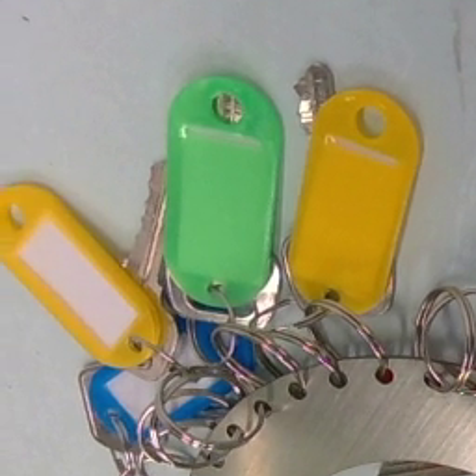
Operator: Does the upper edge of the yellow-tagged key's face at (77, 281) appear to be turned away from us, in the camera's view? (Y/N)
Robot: N
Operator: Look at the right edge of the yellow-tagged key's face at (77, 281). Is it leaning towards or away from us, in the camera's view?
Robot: towards
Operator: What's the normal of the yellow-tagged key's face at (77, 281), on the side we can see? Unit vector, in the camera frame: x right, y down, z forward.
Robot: (-0.54, 0.16, -0.83)
